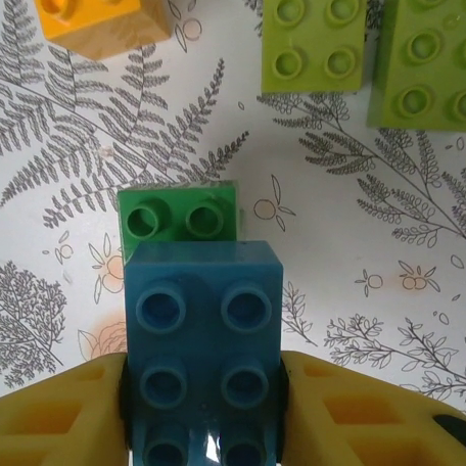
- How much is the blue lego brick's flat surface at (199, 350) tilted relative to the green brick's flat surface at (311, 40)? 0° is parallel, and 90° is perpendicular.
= 8°
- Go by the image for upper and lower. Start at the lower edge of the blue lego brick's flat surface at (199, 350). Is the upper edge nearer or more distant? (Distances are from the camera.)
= nearer
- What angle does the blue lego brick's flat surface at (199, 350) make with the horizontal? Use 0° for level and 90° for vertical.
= 8°
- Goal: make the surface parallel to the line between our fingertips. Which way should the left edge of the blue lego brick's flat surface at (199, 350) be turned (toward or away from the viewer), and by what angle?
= turn it 2° toward the viewer
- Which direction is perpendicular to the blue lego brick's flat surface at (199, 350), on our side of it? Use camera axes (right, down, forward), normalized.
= x=0.05, y=0.16, z=-0.99
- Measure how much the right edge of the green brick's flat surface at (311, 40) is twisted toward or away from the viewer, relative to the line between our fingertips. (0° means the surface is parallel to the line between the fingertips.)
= 9° toward
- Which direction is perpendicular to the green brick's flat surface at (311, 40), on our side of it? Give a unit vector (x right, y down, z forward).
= x=-0.06, y=0.24, z=-0.97
